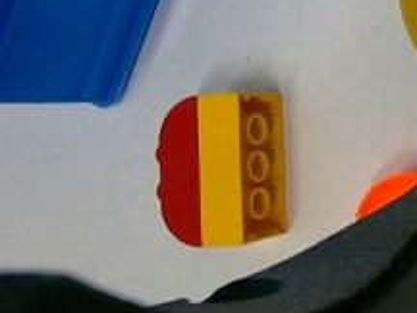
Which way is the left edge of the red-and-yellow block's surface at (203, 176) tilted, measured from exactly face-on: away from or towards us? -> Away from us
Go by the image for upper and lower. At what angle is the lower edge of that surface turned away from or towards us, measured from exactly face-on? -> Away from us by 5°
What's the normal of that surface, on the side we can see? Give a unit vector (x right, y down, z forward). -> x=-0.62, y=0.05, z=-0.79
